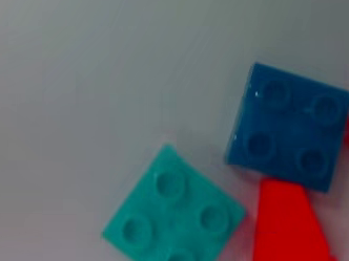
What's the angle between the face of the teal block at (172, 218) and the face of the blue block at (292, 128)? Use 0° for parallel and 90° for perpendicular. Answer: 4 deg.
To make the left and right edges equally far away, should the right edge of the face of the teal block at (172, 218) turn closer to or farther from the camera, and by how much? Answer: 0 deg.
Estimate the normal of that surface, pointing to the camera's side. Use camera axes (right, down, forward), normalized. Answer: (0.01, -0.08, -1.00)
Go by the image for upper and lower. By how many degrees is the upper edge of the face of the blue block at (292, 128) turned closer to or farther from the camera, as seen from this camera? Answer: 1 deg farther from the camera.
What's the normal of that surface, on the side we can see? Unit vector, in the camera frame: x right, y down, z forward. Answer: (0.00, -0.01, -1.00)
